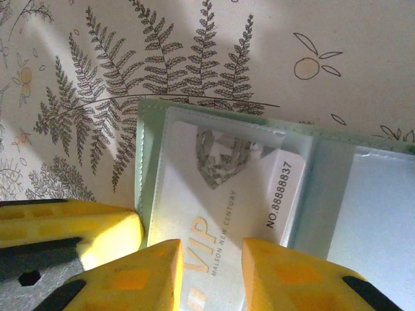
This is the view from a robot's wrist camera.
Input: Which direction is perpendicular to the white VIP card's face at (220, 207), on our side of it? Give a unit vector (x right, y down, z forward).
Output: [-0.55, 0.09, -0.83]
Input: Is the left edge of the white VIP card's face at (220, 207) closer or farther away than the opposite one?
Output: Farther away
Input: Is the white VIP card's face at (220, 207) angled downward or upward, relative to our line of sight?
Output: Downward
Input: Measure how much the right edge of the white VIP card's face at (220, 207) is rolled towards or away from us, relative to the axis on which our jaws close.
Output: Towards us by 33 degrees
